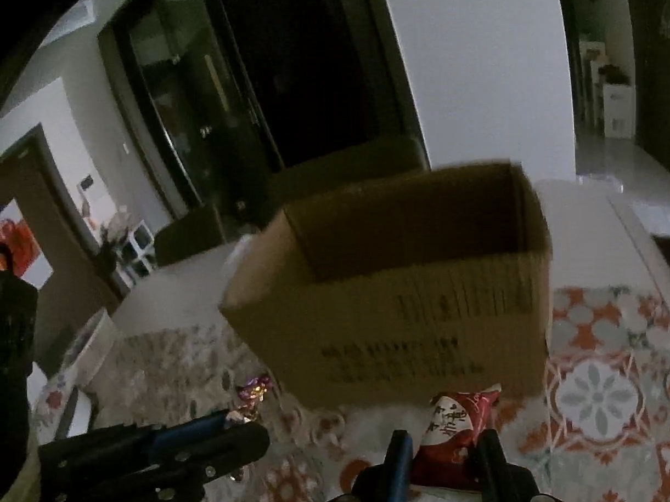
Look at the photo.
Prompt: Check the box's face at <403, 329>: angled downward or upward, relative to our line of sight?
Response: Down.

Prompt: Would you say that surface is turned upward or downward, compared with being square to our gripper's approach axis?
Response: Down.

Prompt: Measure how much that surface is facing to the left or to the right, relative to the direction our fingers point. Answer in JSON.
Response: {"direction": "left", "degrees": 3}

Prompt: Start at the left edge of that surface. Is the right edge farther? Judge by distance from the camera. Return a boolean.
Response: False

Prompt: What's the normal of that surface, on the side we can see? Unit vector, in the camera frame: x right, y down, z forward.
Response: (-0.26, 0.60, -0.76)

